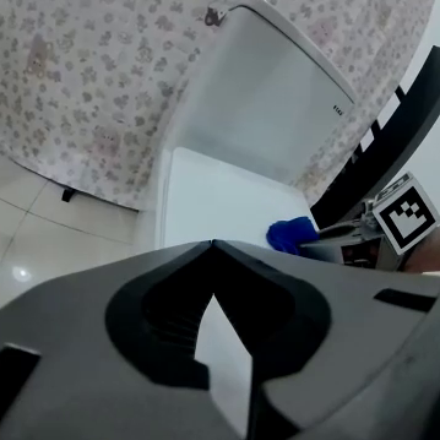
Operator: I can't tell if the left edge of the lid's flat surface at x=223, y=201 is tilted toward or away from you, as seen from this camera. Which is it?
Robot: toward
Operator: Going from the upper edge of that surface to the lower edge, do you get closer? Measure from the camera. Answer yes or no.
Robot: yes
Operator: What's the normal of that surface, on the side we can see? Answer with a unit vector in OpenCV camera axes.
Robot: x=0.54, y=-0.42, z=-0.73
